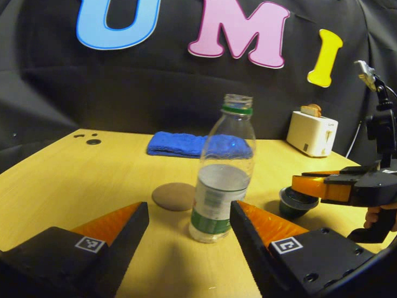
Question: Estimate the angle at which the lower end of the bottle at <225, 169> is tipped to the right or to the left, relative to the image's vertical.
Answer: 15° left

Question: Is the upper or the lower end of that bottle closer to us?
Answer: upper

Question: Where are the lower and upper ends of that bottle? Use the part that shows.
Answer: <202, 241> and <240, 95>

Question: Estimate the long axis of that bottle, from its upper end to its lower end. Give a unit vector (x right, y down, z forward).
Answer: x=-0.15, y=0.94, z=0.31

